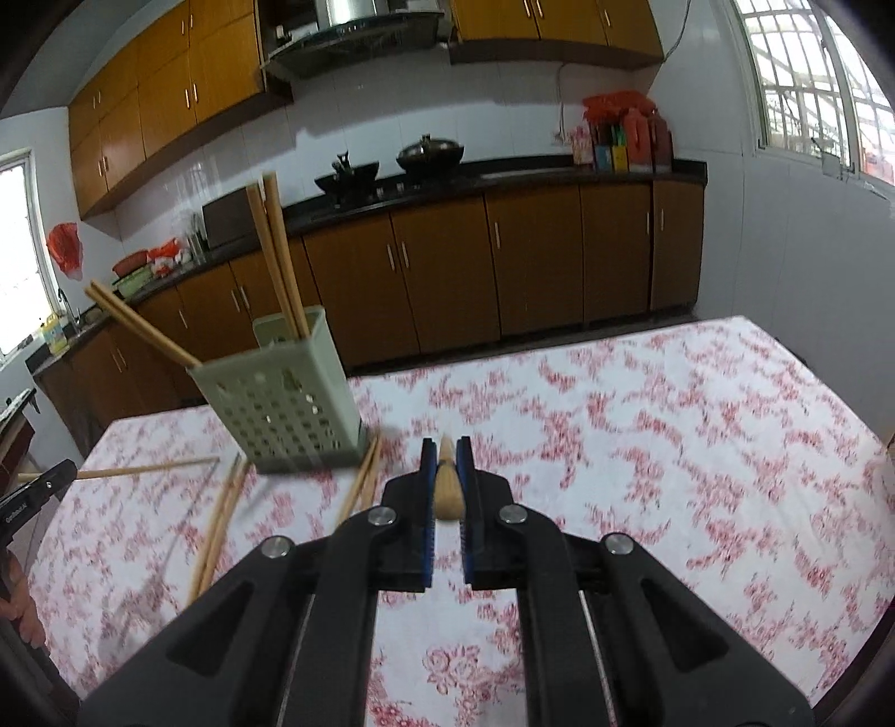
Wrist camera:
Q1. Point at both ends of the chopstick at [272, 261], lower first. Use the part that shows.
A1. [296, 338] and [253, 182]

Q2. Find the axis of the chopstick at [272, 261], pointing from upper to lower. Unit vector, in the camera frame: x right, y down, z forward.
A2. [-0.11, 0.59, 0.80]

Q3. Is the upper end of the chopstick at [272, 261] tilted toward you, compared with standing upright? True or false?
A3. True

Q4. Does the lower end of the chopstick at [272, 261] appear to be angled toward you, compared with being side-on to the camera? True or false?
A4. False

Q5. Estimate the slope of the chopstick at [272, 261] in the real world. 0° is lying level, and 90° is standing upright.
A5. 64°

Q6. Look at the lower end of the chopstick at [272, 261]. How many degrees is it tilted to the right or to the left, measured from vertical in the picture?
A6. Right by 15°

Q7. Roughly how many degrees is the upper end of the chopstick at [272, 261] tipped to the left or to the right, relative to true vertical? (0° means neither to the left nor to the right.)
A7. Right by 2°

